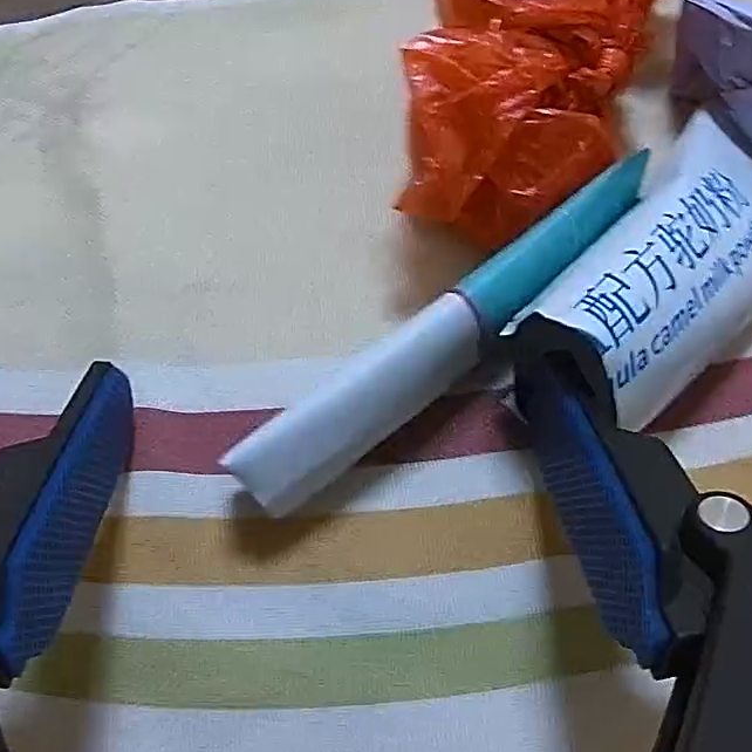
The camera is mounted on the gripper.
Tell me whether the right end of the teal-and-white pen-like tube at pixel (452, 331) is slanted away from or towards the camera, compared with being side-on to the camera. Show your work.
Ends: right (649, 155); left (244, 493)
Axis, left to right (right, down, forward): [0.77, -0.61, 0.19]
Result: Away from the camera.

